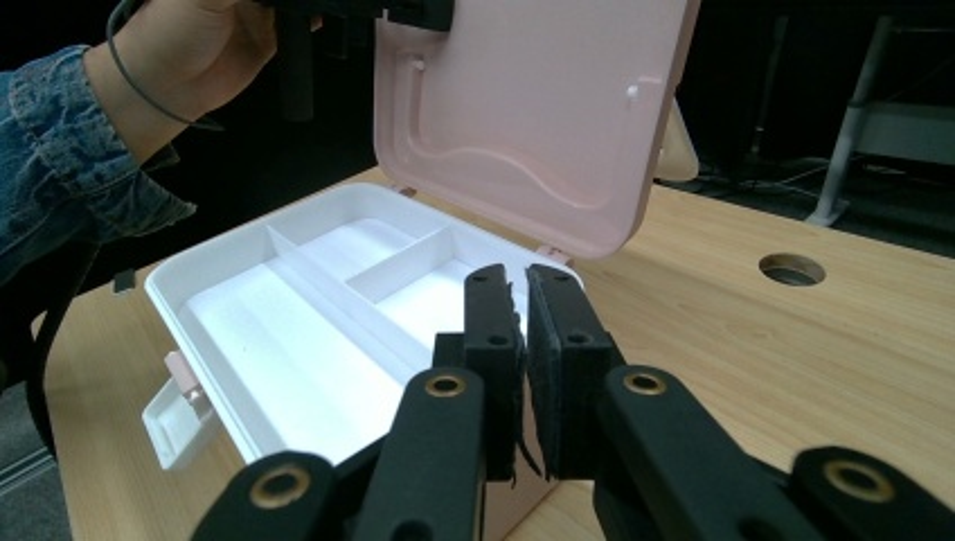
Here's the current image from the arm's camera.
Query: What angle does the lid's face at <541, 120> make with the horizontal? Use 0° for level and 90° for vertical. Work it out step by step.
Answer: Normal (right, down, forward): [-0.66, 0.25, -0.71]
Up: [-0.13, -0.82, -0.56]
Result: 74 degrees
